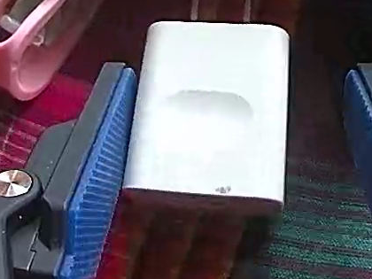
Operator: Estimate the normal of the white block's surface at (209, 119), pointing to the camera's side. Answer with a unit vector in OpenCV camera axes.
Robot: x=-0.16, y=-0.29, z=-0.94
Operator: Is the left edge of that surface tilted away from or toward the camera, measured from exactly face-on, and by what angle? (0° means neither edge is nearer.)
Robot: 7° away from the camera
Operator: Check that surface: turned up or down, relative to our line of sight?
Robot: up
